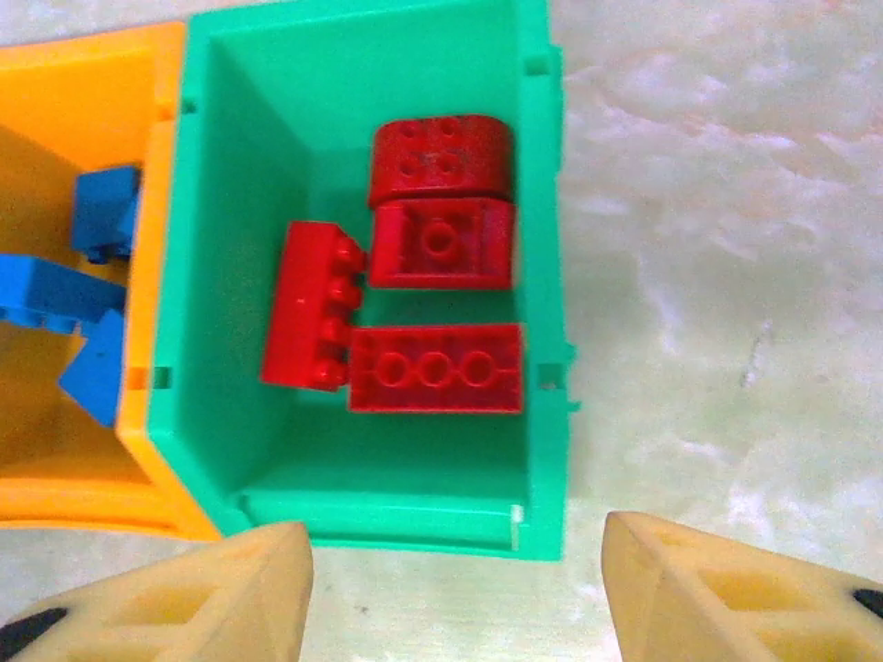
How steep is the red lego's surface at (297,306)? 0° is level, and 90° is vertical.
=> 3°.
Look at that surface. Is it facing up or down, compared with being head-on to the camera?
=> Up.
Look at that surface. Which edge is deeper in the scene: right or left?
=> Left.
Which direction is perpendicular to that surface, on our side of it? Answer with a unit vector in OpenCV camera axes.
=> [-0.15, -0.18, -0.97]
